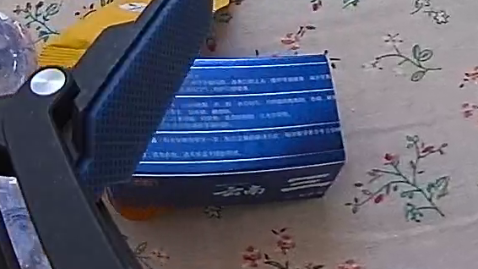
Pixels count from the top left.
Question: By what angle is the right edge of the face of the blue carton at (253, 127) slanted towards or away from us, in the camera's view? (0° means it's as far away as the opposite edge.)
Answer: away by 8°

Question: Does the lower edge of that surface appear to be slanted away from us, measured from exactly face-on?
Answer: nope

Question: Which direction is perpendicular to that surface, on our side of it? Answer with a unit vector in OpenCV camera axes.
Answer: x=0.11, y=-0.34, z=-0.93

